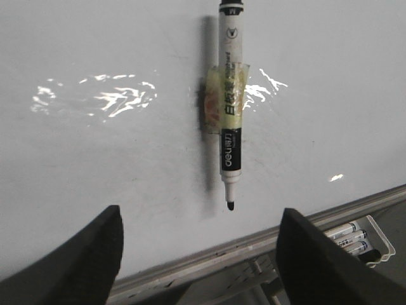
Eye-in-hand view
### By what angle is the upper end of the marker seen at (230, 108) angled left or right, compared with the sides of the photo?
Left by 1°

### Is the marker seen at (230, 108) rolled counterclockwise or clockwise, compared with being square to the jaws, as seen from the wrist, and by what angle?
Counterclockwise by 4°

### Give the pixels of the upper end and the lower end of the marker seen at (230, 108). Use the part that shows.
(228, 0) and (231, 210)

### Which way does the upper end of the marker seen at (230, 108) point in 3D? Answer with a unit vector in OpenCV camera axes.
(-0.03, -0.98, -0.20)

